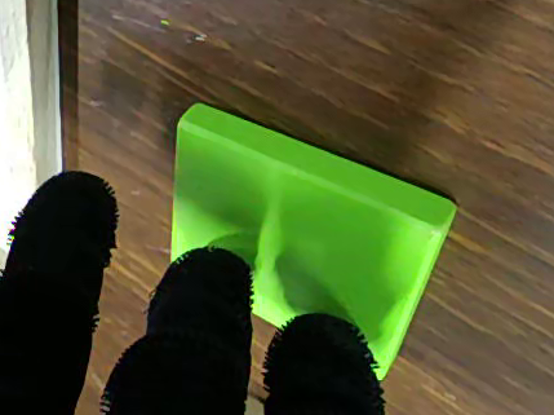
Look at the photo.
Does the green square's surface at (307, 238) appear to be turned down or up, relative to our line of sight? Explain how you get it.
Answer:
Normal (right, down, forward): [-0.43, 0.62, -0.66]
Result: down
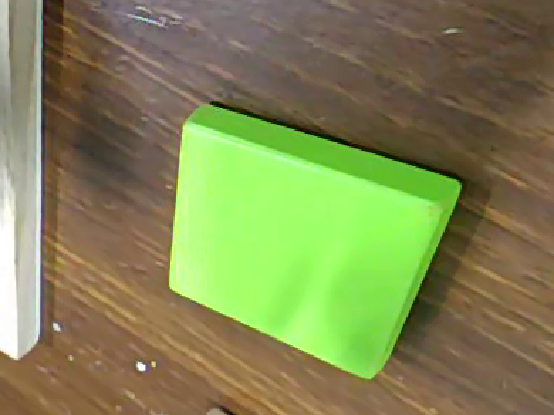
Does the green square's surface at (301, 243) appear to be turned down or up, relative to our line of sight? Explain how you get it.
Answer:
Normal (right, down, forward): [-0.46, 0.53, -0.71]
Result: down
